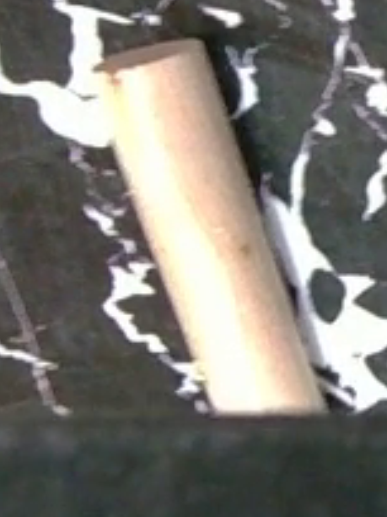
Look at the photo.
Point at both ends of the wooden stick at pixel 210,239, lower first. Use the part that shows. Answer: 280,428 and 140,48
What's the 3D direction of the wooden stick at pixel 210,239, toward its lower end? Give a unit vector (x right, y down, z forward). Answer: (0.33, 0.89, 0.32)
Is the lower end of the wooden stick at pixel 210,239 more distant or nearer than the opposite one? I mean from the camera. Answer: more distant
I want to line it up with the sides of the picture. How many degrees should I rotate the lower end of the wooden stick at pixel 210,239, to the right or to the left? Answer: turn it 20° to the left
